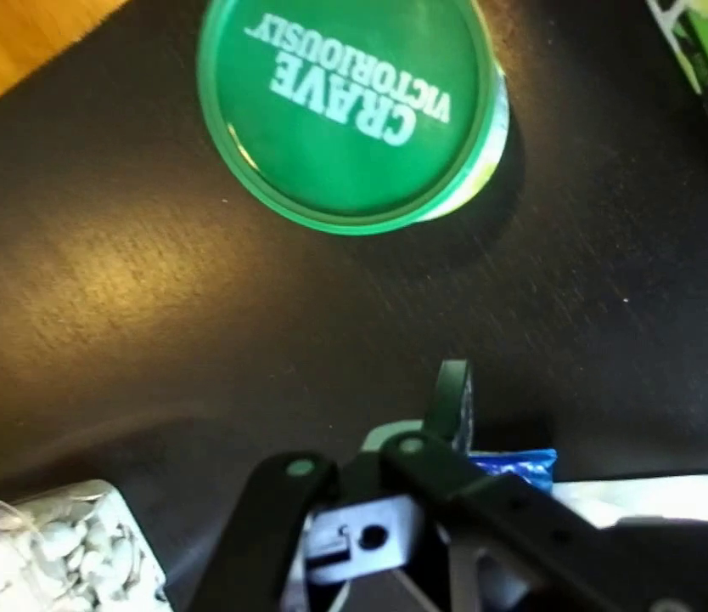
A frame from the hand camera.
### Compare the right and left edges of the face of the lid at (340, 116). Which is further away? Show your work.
Normal (right, down, forward): x=-0.29, y=0.16, z=-0.94
Result: The left edge.

